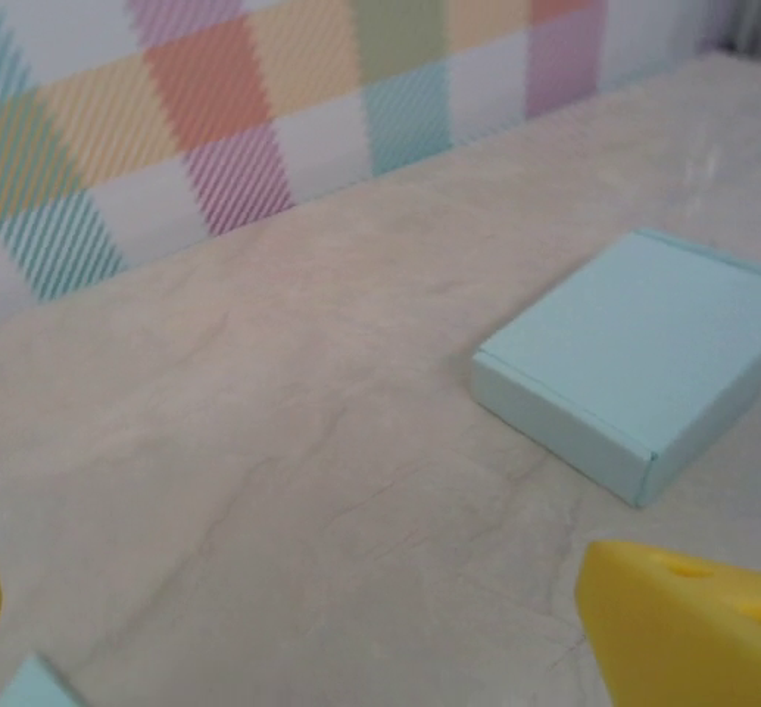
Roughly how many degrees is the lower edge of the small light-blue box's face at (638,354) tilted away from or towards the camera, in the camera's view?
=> towards by 45°
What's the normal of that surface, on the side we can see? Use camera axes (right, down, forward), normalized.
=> x=-0.10, y=-0.69, z=-0.71
